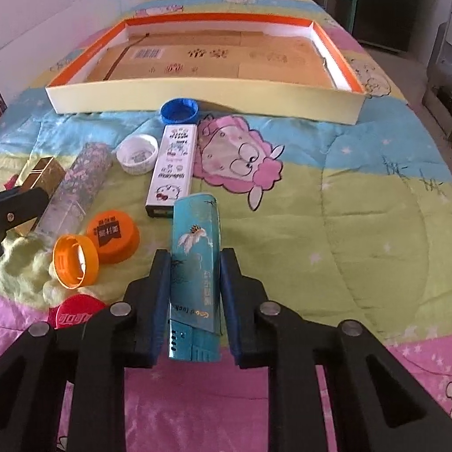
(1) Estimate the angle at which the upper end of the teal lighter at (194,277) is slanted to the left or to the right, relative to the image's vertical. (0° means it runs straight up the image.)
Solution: 2° right
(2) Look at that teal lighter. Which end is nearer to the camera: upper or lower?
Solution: lower
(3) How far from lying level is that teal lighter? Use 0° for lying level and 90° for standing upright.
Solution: 5°
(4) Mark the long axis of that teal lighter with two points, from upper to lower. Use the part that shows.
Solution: (198,192) and (190,361)
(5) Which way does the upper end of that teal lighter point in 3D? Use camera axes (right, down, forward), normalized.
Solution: [-0.02, -0.90, 0.44]
